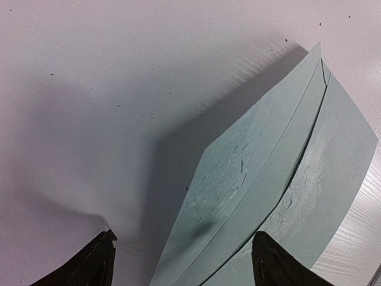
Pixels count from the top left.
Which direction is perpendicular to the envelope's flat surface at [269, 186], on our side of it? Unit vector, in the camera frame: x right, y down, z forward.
x=0.18, y=0.07, z=-0.98
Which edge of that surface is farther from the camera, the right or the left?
Right
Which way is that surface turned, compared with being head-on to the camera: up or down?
Down
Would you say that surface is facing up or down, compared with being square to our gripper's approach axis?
Up
